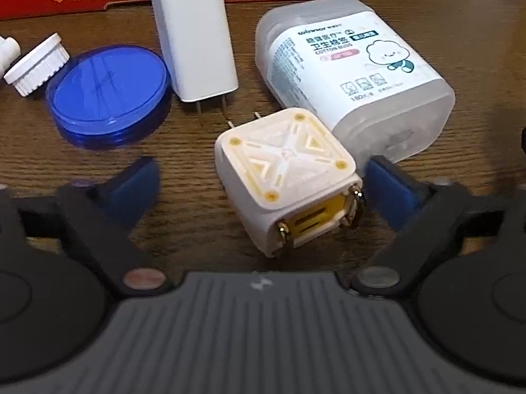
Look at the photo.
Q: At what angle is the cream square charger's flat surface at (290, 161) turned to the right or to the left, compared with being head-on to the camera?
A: Right by 4 degrees
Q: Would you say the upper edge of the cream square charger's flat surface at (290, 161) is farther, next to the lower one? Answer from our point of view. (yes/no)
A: Yes
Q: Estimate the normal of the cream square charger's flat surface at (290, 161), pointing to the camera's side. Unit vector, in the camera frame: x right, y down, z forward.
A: (0.01, -0.55, -0.84)
